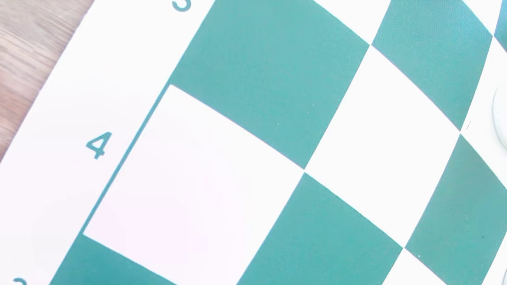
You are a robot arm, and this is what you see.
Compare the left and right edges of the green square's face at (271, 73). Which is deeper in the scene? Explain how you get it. Normal (right, down, forward): x=0.30, y=0.10, z=-0.95
Result: Right.
